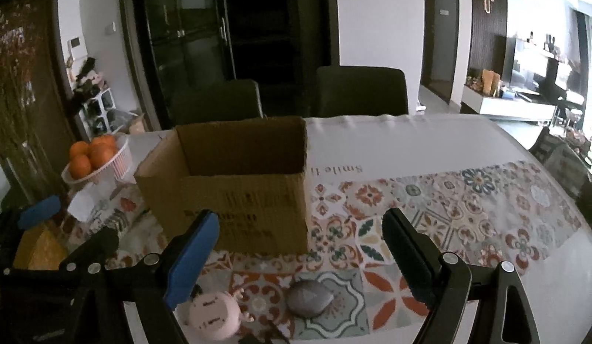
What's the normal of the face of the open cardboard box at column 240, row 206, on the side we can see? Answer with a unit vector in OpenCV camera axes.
(-0.06, 0.63, -0.77)
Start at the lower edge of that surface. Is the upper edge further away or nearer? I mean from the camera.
Nearer
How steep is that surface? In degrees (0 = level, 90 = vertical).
90 deg
